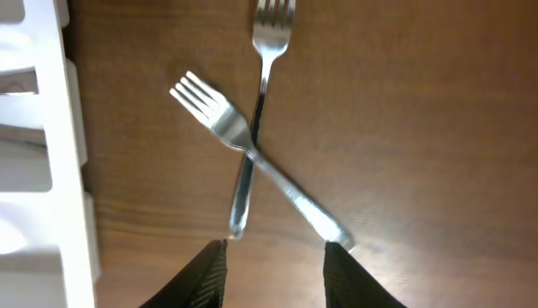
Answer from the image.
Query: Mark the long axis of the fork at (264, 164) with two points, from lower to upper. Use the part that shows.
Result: (350, 251) and (180, 78)
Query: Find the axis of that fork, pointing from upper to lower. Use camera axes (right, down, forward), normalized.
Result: x=0.69, y=0.71, z=0.14
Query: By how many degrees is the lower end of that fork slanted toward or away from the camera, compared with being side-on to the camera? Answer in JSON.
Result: {"direction": "away", "degrees": 11}
